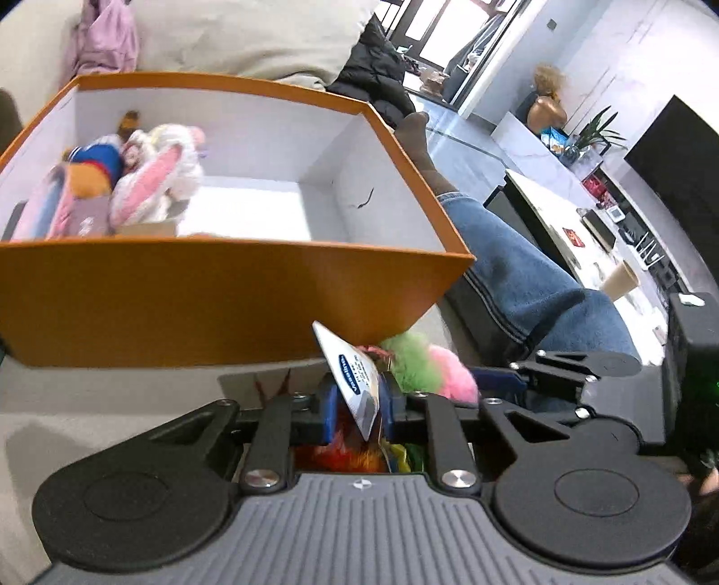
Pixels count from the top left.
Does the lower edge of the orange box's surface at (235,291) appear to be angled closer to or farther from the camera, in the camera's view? farther
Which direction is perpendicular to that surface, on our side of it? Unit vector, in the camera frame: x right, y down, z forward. [0.27, 0.80, -0.53]
